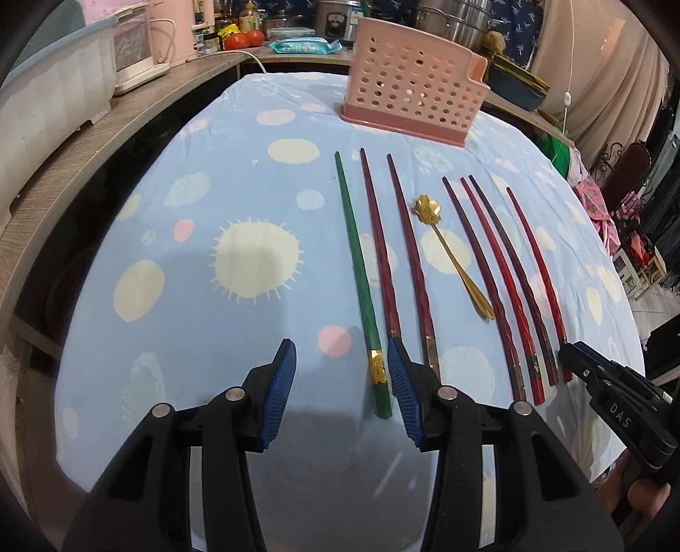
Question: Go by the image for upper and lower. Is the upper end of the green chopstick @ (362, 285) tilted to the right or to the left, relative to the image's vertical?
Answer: Left

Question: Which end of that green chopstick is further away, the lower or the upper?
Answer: Upper

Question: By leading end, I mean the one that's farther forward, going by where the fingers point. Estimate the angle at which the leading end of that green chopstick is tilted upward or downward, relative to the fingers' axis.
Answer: Up by 44 deg

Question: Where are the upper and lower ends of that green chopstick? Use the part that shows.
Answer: (336, 151) and (385, 418)

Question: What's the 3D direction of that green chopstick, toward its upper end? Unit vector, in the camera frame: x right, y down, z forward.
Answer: x=-0.12, y=-0.85, z=0.51

